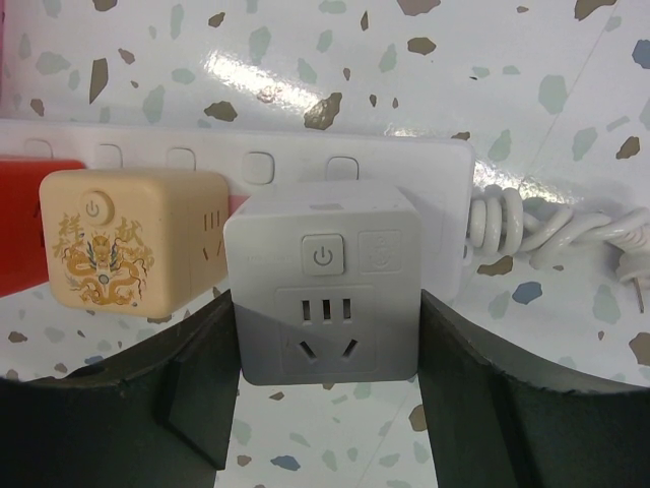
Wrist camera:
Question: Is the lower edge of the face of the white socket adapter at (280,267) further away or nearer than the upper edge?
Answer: Further away

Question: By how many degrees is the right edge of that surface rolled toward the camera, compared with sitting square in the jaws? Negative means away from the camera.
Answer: 0

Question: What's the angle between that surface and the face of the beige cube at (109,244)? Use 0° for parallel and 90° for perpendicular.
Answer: 10 degrees

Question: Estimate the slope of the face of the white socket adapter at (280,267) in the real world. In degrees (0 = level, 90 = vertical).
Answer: 10 degrees

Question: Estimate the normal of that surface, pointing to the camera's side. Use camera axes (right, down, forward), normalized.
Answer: x=-0.03, y=0.26, z=-0.96

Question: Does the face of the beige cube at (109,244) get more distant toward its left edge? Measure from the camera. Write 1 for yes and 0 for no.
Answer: 1

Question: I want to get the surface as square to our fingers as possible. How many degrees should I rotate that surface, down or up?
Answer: Turn it down by 38 degrees

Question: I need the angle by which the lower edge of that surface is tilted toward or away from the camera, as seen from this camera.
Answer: Away by 14 degrees

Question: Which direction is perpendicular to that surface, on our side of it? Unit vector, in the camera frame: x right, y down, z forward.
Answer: x=-0.18, y=0.19, z=-0.96

